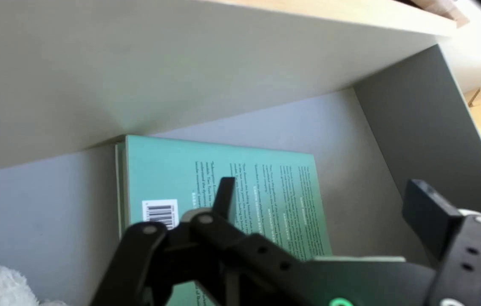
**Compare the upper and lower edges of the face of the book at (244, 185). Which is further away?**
the upper edge

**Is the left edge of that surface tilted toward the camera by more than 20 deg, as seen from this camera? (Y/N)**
Y

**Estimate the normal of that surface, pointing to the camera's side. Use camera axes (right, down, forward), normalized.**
[0.63, -0.26, -0.74]

